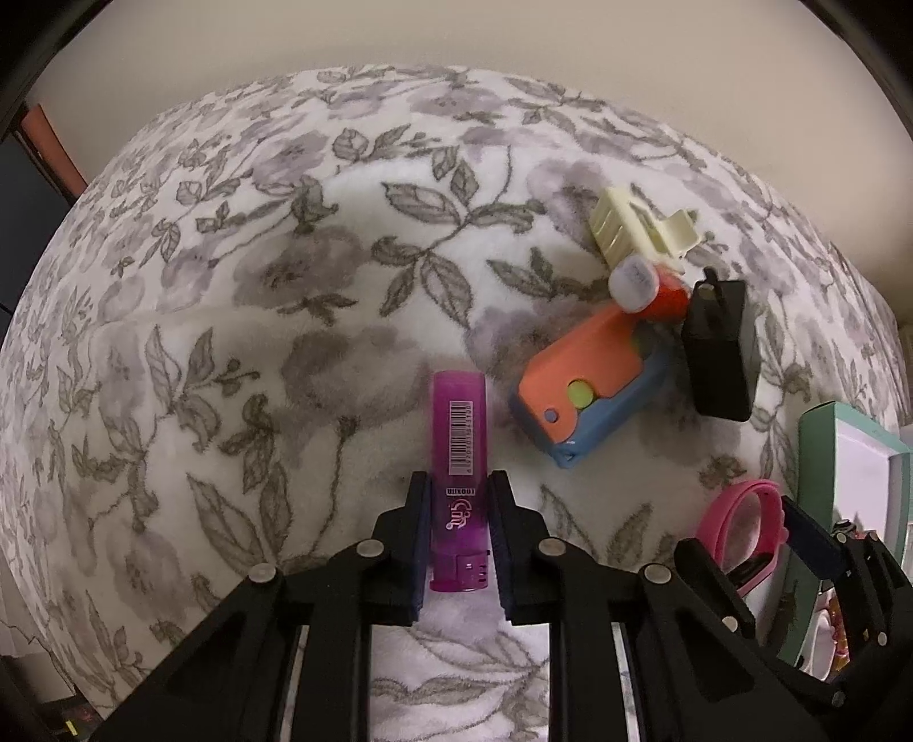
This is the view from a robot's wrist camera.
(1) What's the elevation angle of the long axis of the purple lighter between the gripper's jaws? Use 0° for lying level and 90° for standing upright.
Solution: 4°.
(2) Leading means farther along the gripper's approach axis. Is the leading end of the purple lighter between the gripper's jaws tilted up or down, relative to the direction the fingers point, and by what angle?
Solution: 62° up.
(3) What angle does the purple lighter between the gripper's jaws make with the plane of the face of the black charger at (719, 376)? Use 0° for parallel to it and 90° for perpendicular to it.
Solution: 54°.
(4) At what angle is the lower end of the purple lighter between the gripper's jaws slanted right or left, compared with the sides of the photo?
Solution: 1° left.
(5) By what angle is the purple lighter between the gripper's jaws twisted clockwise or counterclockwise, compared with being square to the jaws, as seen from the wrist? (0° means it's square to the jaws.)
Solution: 0°.
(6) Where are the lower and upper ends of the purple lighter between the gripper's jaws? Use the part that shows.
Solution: (458, 592) and (460, 370)
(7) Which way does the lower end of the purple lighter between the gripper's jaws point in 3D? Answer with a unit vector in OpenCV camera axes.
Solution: (-0.01, 0.96, -0.27)
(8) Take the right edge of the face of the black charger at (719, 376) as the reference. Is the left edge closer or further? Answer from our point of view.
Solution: Further.
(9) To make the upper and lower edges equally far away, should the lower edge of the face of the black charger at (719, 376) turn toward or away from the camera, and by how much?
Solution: Turn it 48° toward the camera.
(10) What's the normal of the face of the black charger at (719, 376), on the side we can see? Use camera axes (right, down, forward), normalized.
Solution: (-0.58, 0.73, -0.35)
